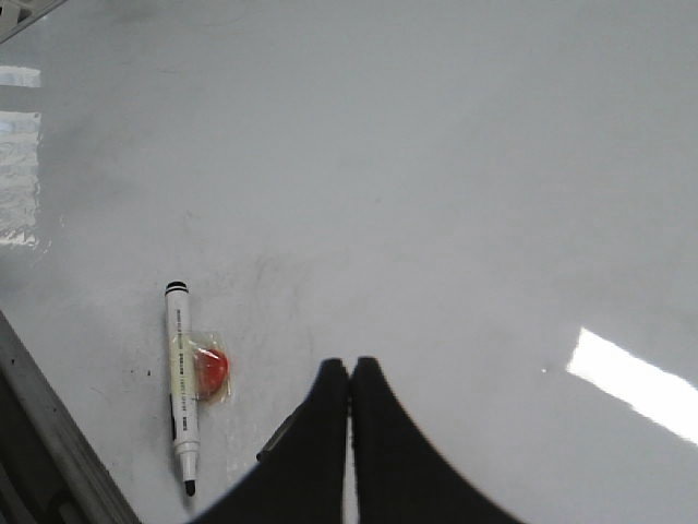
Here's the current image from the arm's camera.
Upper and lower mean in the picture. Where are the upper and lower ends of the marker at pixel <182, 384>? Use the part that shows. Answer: <173, 282> and <191, 495>
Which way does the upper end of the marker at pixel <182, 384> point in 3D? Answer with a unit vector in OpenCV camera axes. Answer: (-0.28, -0.74, 0.62)
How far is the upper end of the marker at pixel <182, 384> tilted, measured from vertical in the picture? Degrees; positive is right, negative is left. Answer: -5
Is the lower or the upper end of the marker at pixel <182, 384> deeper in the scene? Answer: upper
